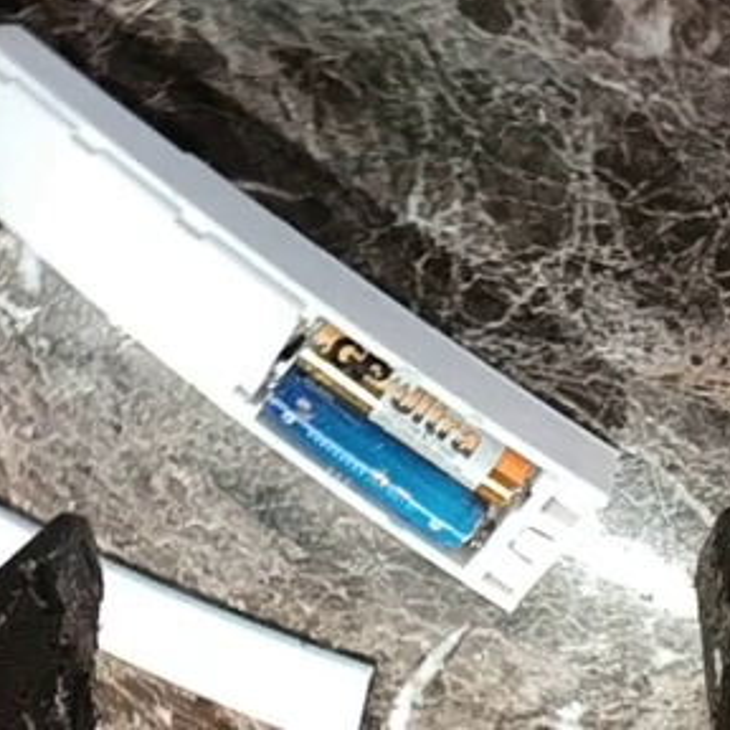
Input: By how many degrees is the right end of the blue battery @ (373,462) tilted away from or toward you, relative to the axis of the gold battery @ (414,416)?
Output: away by 1 degree
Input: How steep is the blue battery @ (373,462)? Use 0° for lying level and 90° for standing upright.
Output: 0 degrees
